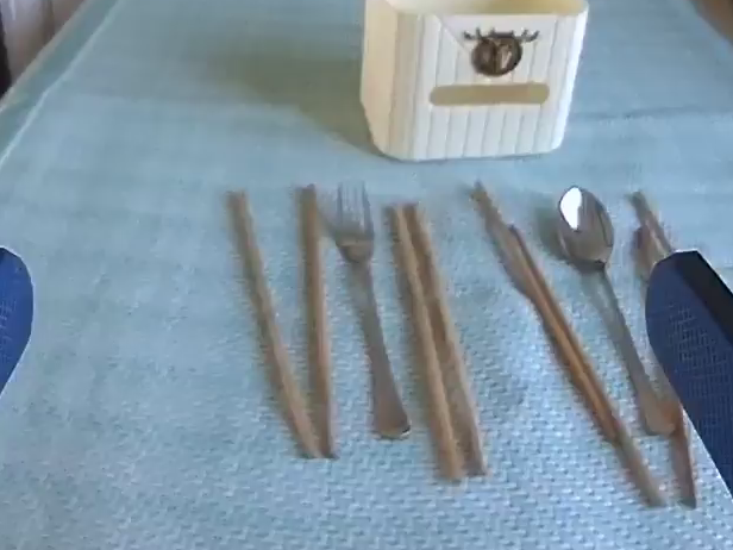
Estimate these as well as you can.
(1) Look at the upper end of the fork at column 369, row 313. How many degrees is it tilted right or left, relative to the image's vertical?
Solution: 11° left
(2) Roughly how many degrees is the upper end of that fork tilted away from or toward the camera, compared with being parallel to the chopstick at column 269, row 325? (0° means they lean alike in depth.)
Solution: 2° away from the camera
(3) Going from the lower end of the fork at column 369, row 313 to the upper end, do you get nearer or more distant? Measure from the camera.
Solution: more distant
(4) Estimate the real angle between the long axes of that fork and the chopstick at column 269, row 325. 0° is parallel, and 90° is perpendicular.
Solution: 9°
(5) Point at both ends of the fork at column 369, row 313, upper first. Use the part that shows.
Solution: column 344, row 187 and column 394, row 438
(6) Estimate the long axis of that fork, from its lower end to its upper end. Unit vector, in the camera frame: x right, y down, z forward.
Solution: x=-0.14, y=-0.67, z=0.73
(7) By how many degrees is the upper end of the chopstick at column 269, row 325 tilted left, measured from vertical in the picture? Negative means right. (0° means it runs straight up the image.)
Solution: 15
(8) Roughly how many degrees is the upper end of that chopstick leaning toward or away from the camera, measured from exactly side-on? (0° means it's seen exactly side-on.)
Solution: 45° away from the camera
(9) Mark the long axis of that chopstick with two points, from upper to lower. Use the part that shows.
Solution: column 234, row 192 and column 307, row 458
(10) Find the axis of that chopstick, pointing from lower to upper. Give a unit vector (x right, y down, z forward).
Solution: x=-0.29, y=-0.65, z=0.70
